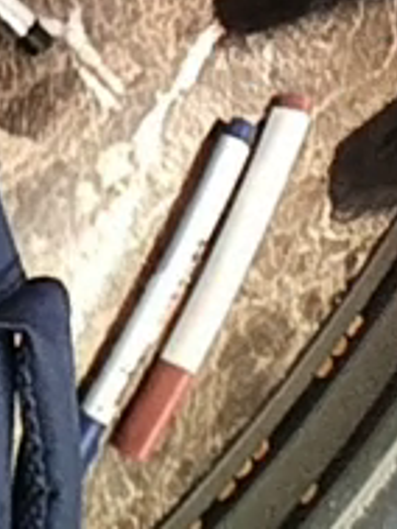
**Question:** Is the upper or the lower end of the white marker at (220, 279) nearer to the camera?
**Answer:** The lower end.

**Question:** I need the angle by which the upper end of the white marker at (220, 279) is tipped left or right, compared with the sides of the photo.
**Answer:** Right by 26 degrees.

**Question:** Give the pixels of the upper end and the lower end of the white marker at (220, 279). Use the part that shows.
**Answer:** (298, 96) and (126, 455)

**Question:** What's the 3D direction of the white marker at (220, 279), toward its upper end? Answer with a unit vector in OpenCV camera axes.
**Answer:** (0.42, -0.90, 0.16)

